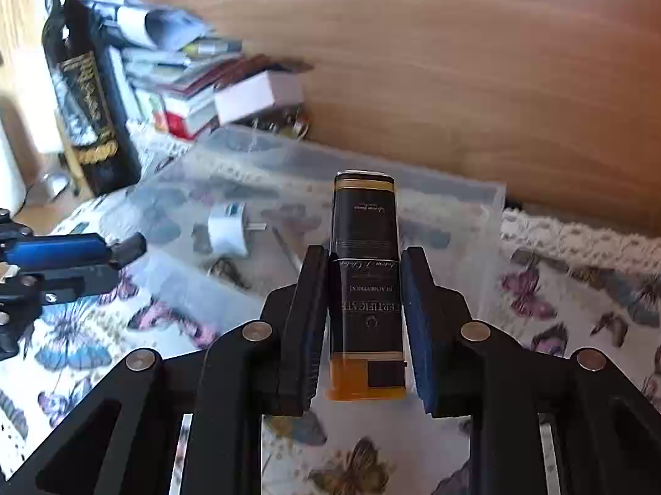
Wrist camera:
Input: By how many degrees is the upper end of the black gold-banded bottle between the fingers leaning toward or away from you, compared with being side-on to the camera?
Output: Away from me by 21 deg
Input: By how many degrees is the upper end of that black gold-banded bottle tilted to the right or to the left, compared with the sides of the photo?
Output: To the right by 1 deg
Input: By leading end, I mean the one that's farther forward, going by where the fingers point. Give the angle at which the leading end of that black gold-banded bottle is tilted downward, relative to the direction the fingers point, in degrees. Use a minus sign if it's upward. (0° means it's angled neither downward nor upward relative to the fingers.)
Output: -38
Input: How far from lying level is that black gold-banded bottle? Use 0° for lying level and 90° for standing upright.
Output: 18 deg
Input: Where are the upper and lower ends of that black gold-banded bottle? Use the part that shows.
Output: column 365, row 170 and column 362, row 400
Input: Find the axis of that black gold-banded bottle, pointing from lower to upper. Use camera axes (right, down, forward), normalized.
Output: (0.05, -0.91, 0.42)
